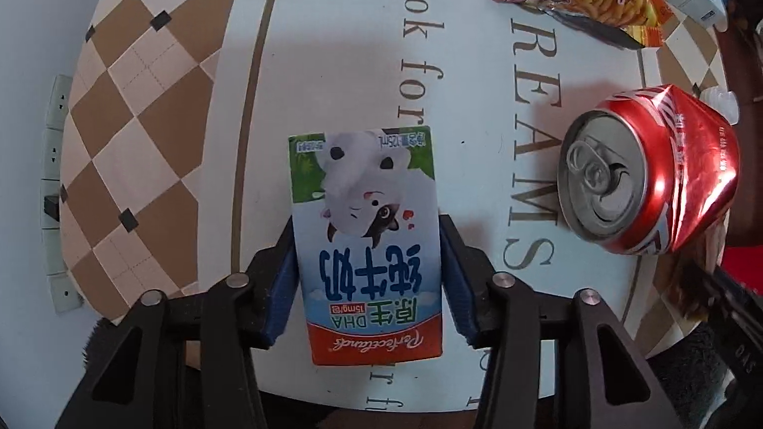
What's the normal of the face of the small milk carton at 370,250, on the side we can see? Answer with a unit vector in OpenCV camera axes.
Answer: [0.07, 0.08, -0.99]
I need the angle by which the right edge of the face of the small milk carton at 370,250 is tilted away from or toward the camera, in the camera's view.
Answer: Away by 2°.
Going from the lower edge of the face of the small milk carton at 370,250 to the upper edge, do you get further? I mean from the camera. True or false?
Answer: False.
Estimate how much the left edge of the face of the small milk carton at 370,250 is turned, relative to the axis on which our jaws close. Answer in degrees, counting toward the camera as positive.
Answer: 1
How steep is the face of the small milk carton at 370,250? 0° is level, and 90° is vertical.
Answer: 4°.
